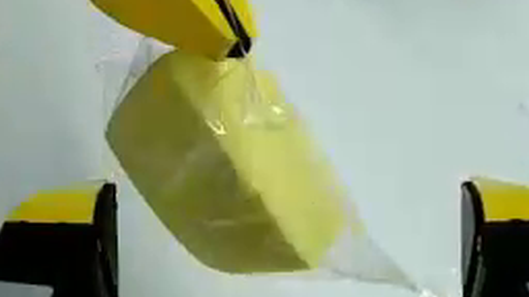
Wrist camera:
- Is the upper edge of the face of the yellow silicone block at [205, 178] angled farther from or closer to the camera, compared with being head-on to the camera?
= closer to the camera
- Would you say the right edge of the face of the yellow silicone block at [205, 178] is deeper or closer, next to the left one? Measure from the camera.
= closer
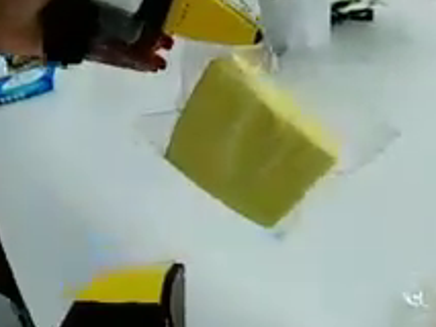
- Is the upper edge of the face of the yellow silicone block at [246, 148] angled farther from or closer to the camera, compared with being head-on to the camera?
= closer to the camera
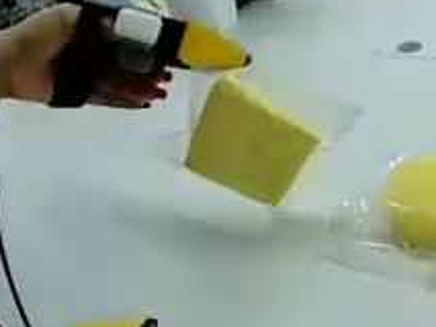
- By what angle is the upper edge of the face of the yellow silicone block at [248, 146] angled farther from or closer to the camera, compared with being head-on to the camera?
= 22 deg closer to the camera
